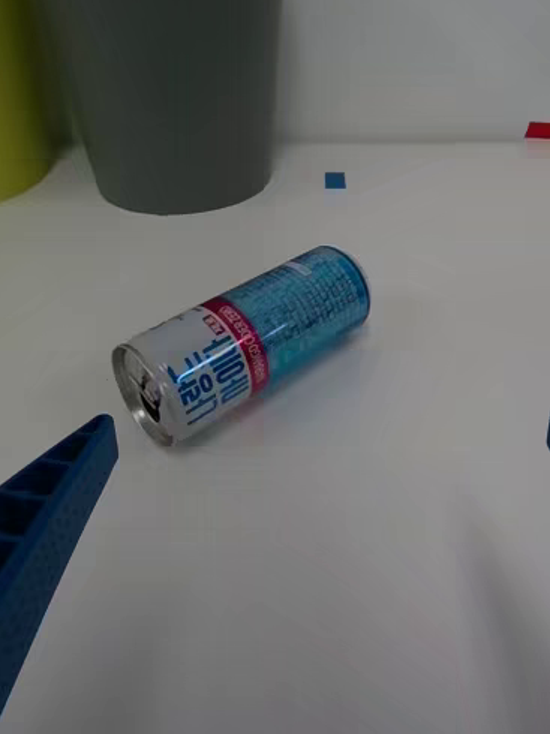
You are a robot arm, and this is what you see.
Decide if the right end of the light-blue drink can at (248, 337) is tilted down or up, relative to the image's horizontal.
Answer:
Up.
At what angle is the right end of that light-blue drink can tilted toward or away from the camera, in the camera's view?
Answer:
Away by 30 degrees.
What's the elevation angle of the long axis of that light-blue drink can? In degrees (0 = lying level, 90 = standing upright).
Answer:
1 degree.
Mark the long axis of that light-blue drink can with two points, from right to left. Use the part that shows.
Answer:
(361, 270) and (128, 409)
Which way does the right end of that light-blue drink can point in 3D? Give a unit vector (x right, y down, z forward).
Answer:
[0.73, -0.48, 0.49]
